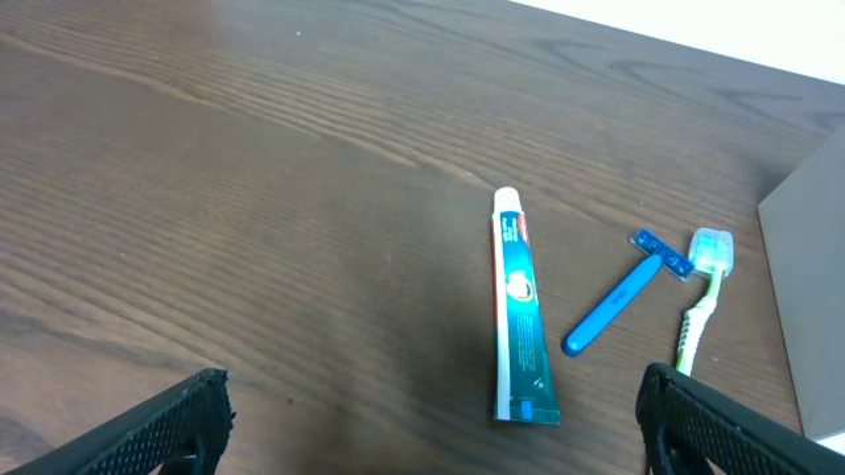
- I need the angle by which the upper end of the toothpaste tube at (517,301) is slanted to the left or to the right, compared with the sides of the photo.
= Left by 6 degrees
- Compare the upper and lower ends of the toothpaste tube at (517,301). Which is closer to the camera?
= Lower
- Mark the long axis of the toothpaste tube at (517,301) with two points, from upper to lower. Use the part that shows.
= (505,187) and (529,425)
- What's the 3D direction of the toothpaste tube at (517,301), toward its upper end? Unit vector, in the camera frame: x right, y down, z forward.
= (0.03, -0.84, 0.55)
